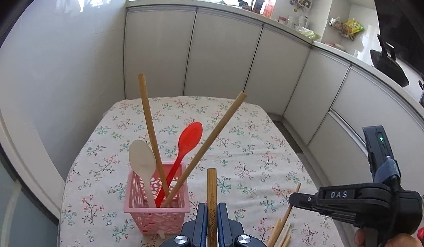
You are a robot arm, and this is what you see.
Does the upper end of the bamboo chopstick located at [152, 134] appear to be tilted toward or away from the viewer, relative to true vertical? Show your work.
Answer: Ends: upper [141, 73]; lower [168, 195]
Axis, lower to upper (right, down, forward): [-0.13, -0.98, -0.16]
Up: [0.19, -0.83, -0.53]
Result: Away.
